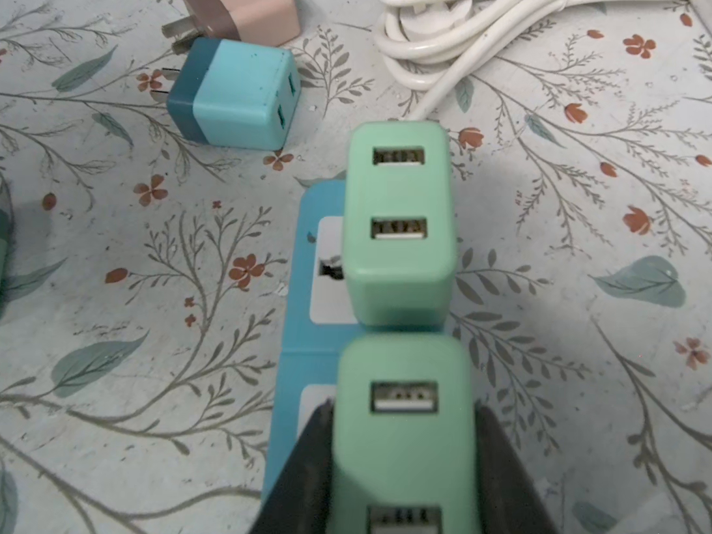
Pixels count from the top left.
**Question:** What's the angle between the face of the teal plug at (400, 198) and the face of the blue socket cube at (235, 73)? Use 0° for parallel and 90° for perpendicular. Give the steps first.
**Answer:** Normal (right, down, forward): (-0.10, -0.34, -0.93)
Other normal: (-0.05, -0.34, -0.94)
Result: 3°.

